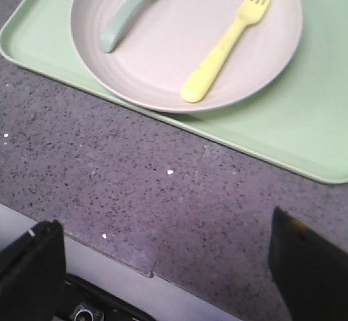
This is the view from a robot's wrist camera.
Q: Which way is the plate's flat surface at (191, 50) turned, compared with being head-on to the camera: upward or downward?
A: Up.
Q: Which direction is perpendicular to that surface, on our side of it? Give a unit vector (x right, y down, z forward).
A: (-0.02, -0.35, -0.94)
